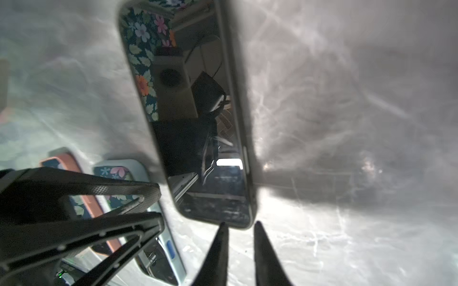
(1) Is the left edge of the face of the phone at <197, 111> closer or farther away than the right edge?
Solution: Farther away
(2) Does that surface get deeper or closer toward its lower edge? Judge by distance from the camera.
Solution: Deeper
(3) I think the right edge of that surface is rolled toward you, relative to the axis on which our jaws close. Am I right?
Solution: Yes
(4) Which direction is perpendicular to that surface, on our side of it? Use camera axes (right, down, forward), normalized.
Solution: [-0.41, 0.29, -0.86]
